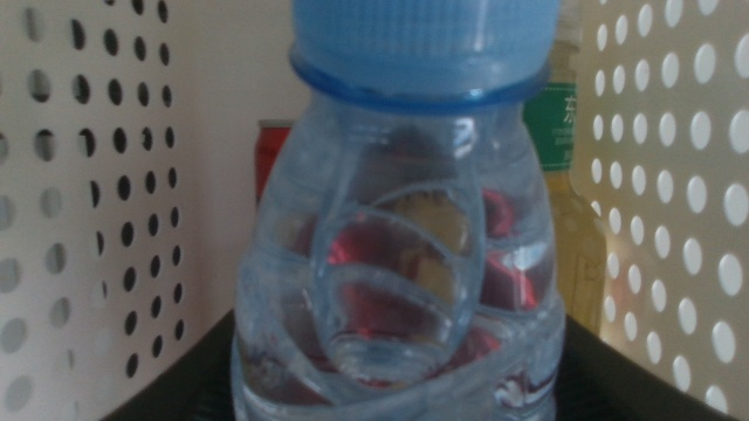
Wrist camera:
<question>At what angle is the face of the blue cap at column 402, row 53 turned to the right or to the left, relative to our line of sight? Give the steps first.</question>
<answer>Normal (right, down, forward): (-0.10, 0.34, -0.94)
Result: Left by 3°</answer>
